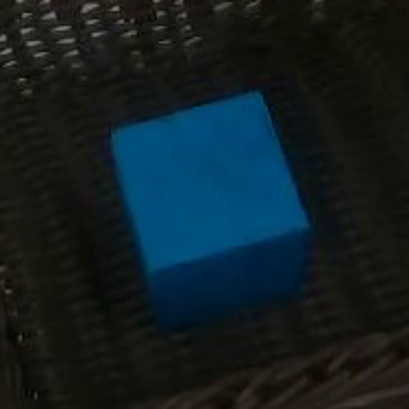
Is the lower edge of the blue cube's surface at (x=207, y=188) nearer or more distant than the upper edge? nearer
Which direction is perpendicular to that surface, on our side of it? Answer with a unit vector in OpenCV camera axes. x=0.00, y=-0.44, z=-0.90
